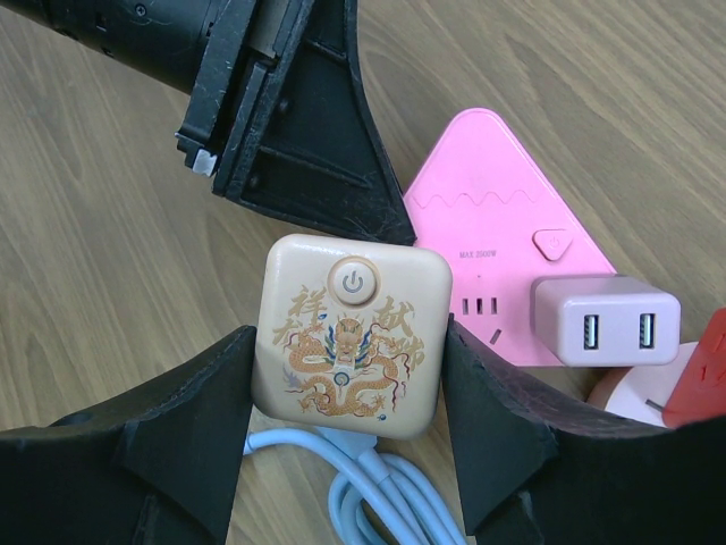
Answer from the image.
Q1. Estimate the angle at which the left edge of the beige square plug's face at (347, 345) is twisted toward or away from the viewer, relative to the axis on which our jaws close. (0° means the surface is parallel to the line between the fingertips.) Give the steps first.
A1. Normal (right, down, forward): [-0.06, -0.04, -1.00]
Line between the fingertips: [1.00, -0.01, -0.01]
Result: 3 deg away

